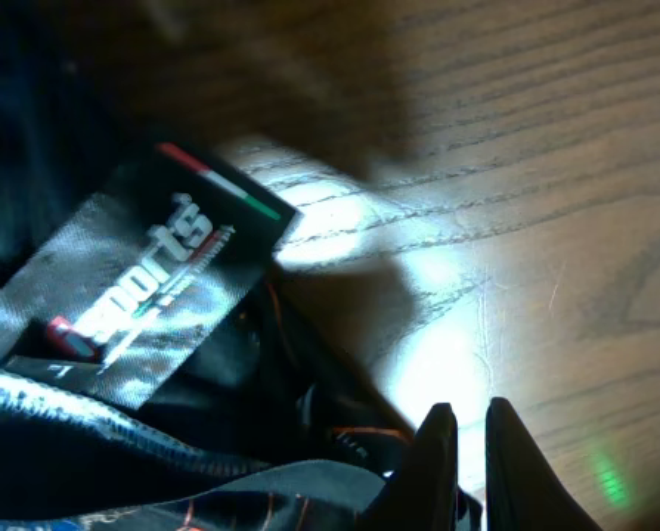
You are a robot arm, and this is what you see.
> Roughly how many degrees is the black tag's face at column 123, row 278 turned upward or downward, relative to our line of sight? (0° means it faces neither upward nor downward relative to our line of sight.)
22° downward.
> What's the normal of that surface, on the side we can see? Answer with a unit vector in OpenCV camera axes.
x=0.13, y=0.34, z=-0.93
